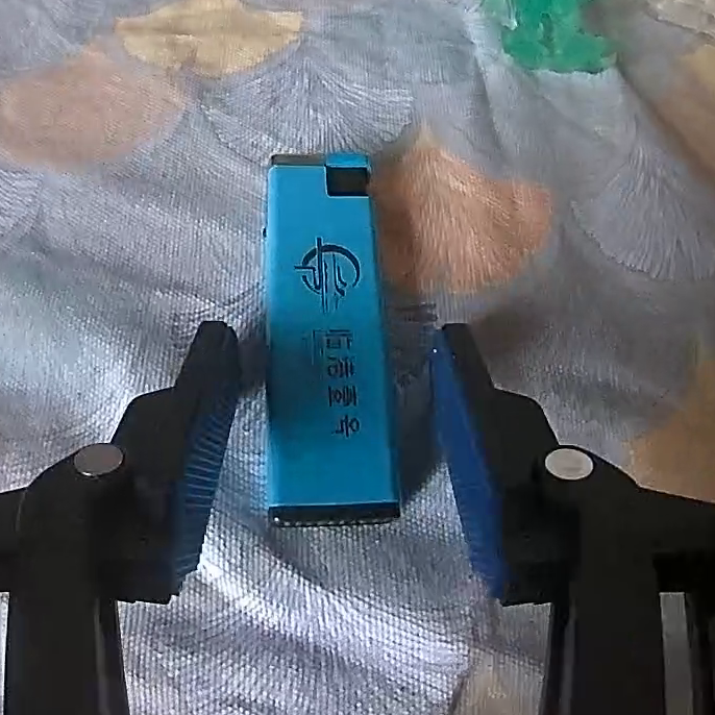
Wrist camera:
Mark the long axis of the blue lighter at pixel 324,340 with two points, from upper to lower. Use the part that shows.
309,155 and 340,524
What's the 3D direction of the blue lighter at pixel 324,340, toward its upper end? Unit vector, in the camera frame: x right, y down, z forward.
[-0.10, -0.94, 0.32]
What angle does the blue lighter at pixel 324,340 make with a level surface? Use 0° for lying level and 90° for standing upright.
1°
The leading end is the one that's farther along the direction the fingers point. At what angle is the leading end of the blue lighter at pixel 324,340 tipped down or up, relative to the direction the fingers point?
39° up
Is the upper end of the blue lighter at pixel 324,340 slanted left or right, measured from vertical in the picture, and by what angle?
5° left
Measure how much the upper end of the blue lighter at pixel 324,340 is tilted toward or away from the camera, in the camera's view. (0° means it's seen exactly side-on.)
23° away
